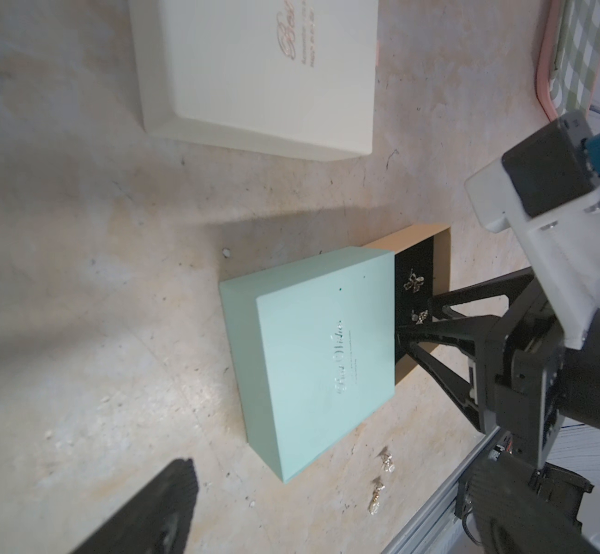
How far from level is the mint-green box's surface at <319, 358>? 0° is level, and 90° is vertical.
2°
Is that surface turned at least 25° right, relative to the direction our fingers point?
yep
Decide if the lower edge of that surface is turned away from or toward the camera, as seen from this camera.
away
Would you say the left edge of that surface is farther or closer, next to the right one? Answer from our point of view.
closer
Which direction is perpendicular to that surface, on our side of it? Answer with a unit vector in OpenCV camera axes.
(0.58, 0.14, -0.80)
